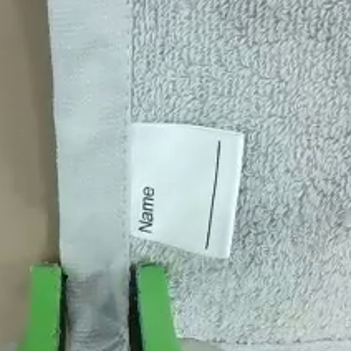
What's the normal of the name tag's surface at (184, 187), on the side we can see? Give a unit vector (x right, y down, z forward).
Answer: (0.06, 0.36, -0.93)
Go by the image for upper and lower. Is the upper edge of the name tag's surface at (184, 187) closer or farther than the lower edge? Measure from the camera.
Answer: closer
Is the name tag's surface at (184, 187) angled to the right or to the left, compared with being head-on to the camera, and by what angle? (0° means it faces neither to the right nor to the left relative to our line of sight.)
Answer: 5° to the right
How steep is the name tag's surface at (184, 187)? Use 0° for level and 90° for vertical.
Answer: 4°
